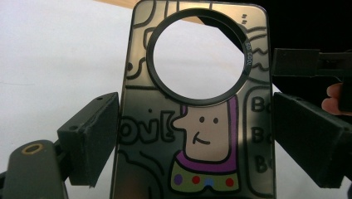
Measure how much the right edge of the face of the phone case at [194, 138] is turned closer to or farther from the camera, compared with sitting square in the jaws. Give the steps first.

Normal (right, down, forward): (-0.01, -0.19, -0.98)
Line between the fingertips: (1.00, 0.00, 0.00)
Result: 1 deg closer to the camera

